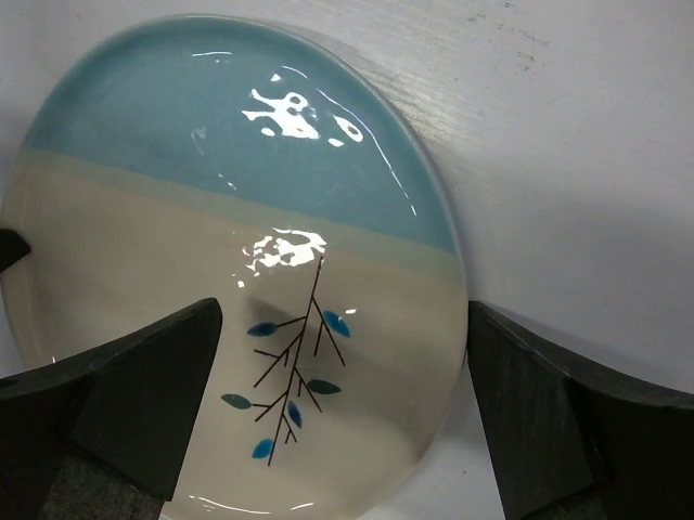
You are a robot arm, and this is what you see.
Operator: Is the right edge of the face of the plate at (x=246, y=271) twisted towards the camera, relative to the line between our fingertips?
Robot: yes
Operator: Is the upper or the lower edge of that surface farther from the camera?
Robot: lower
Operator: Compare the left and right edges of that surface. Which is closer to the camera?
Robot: right
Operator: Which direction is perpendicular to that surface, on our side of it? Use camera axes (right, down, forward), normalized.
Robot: [-0.29, 0.18, -0.94]
